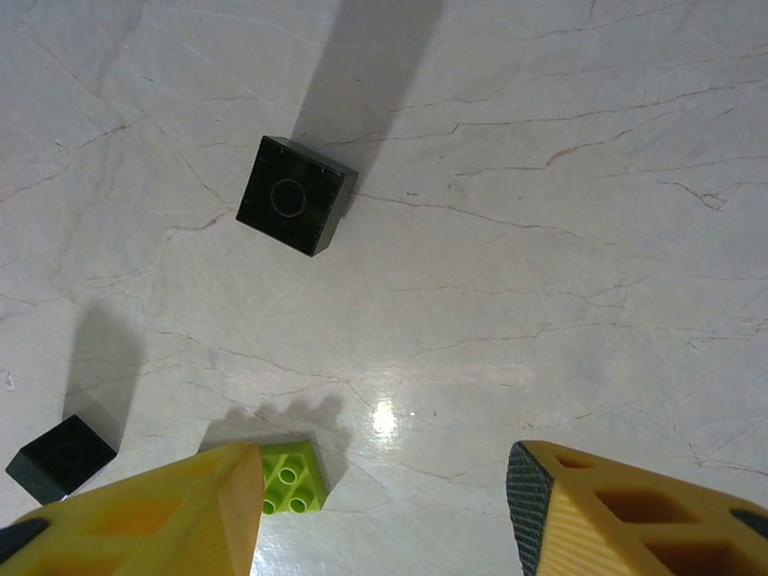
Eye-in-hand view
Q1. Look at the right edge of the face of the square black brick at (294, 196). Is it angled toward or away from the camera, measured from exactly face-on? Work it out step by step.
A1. Normal (right, down, forward): [-0.21, 0.26, -0.94]
Result: toward

